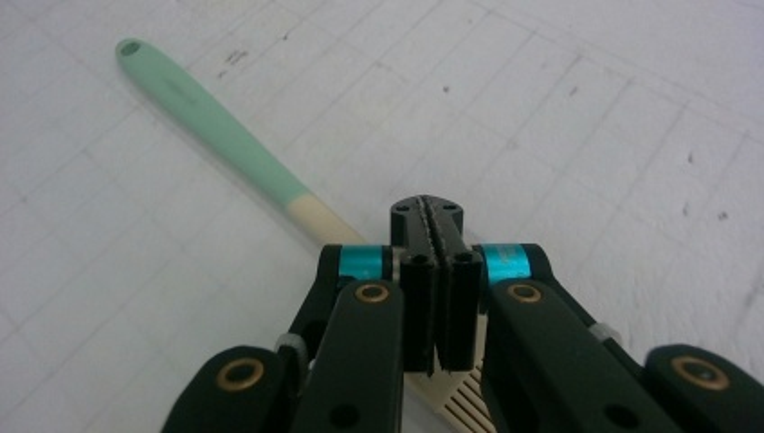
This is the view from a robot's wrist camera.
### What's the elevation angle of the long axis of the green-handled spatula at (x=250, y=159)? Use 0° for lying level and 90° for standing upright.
0°.

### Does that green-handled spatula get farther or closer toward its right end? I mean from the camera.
Closer.

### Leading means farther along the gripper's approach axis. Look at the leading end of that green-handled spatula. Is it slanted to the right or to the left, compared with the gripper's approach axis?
Left.

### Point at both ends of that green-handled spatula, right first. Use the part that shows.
(x=354, y=252) and (x=120, y=42)

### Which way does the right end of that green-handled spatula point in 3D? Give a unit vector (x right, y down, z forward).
x=0.73, y=0.61, z=-0.31

